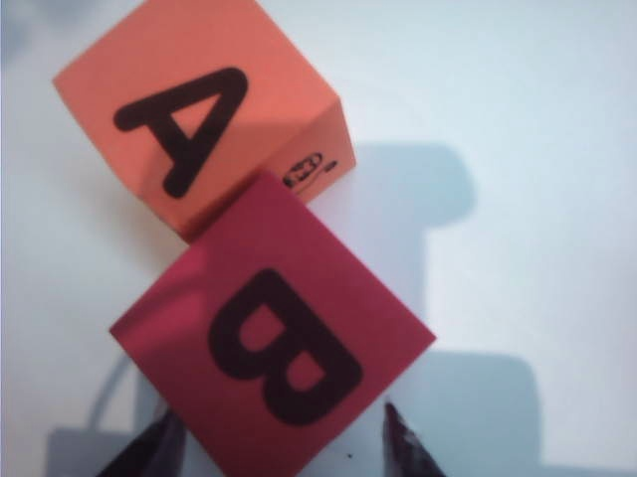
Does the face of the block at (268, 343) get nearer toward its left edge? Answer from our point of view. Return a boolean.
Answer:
false
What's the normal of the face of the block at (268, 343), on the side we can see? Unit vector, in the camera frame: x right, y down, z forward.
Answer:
[-0.14, -0.11, -0.98]
